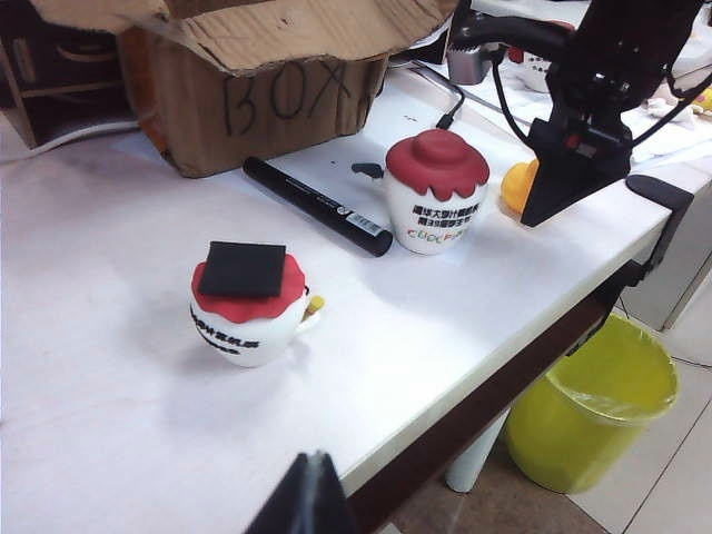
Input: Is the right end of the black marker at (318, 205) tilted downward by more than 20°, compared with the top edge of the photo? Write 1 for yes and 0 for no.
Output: 1
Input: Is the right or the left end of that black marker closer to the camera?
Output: right
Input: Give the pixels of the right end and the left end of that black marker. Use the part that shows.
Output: (389, 247) and (244, 162)
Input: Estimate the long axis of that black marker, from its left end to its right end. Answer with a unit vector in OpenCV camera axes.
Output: x=0.72, y=0.46, z=-0.52
